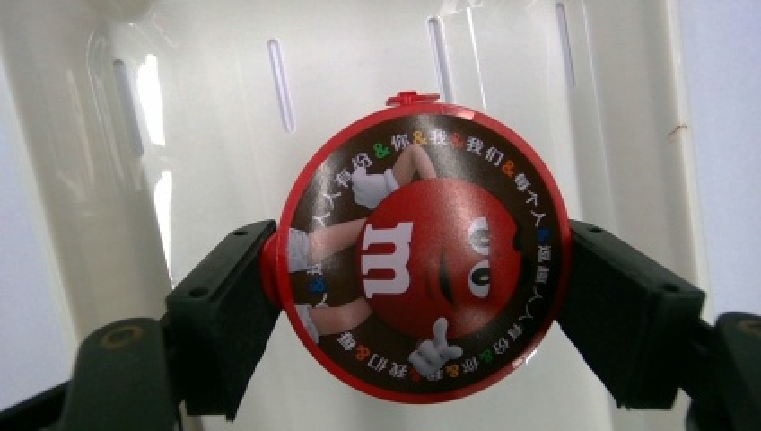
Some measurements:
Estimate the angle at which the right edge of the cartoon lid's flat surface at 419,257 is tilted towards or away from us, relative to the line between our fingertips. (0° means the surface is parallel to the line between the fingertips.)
away by 3°
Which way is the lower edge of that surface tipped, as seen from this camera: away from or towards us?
away
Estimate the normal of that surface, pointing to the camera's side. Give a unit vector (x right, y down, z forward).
(0.07, 0.07, -1.00)
